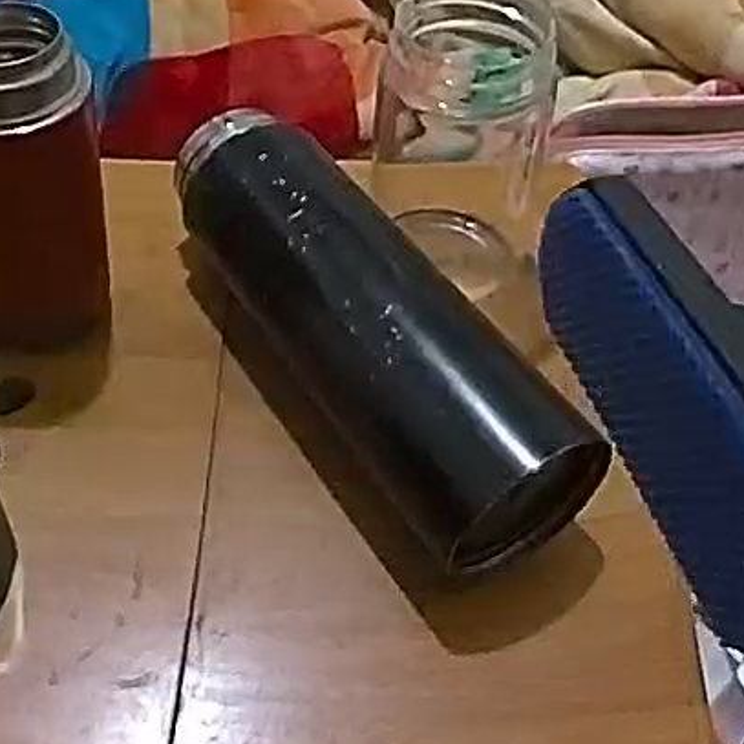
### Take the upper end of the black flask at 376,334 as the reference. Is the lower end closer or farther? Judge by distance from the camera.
closer

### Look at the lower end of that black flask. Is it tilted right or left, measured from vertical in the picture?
right

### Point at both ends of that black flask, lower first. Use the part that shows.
537,547 and 213,117

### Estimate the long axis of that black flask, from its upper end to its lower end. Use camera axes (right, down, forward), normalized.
[0.50, 0.69, -0.53]

